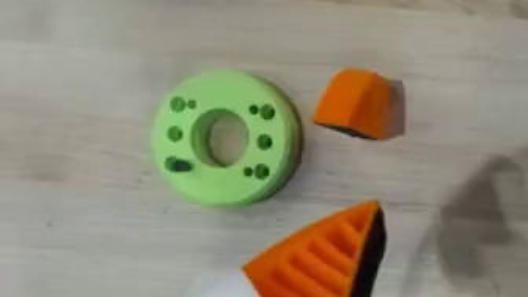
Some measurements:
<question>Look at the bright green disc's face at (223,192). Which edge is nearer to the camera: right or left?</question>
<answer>The right edge.</answer>
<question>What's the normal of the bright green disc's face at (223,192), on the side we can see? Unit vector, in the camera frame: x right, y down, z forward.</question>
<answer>[-0.39, -0.06, -0.92]</answer>
